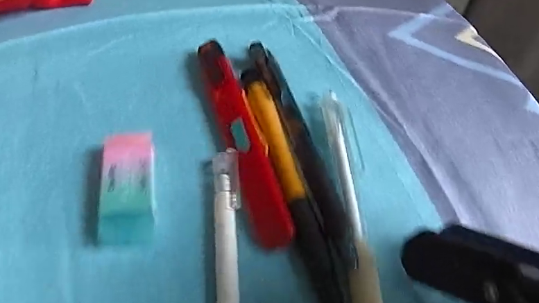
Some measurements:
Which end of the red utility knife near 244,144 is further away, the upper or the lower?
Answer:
The upper end.
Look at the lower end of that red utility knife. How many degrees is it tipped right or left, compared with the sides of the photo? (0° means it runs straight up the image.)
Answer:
Right by 20°.
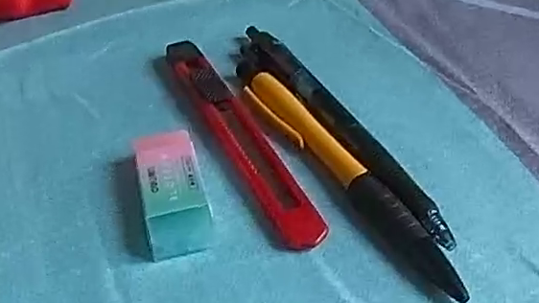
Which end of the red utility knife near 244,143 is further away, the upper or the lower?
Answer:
The upper end.
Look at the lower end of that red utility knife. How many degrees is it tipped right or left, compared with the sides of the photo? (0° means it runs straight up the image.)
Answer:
Right by 34°.
